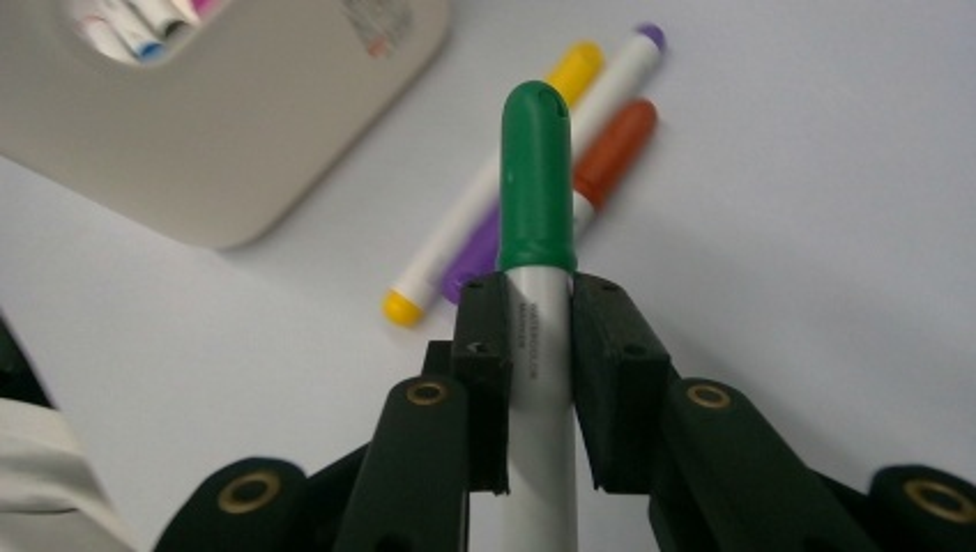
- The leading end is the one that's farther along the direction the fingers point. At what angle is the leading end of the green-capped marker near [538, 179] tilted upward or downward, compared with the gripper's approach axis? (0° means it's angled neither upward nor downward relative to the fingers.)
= 58 degrees upward
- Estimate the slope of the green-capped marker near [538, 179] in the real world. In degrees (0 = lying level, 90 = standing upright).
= 7 degrees
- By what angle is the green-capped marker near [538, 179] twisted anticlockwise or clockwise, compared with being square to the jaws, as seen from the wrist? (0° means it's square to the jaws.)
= 2 degrees clockwise
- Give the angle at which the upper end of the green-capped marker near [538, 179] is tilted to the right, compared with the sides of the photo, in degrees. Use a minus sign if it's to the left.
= 0
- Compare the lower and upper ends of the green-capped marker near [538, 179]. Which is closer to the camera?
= the lower end
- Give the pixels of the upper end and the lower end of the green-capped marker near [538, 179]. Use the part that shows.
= [538, 81] and [537, 272]
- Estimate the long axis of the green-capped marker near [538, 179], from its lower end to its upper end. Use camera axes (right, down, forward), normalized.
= [0.03, -0.97, 0.25]
